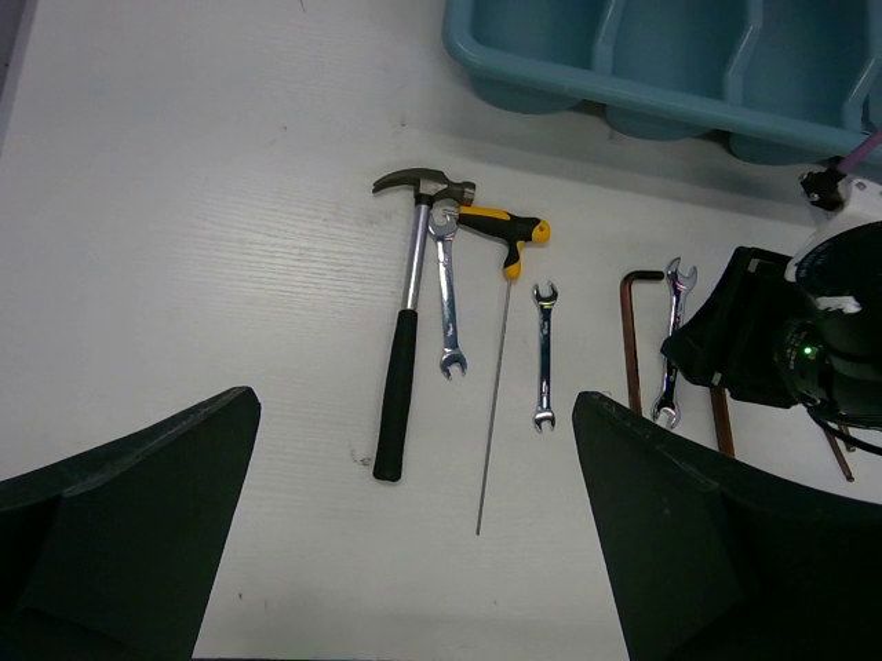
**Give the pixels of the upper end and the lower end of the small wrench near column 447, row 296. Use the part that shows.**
column 441, row 211 and column 454, row 379

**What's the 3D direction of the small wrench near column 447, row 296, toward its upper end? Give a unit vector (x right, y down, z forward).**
(-0.07, -0.98, 0.17)

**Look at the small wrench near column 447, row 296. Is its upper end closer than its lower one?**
nope

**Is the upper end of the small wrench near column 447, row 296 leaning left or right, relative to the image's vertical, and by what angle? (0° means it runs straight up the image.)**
left by 4 deg

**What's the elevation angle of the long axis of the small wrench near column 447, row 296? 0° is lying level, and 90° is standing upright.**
1 deg

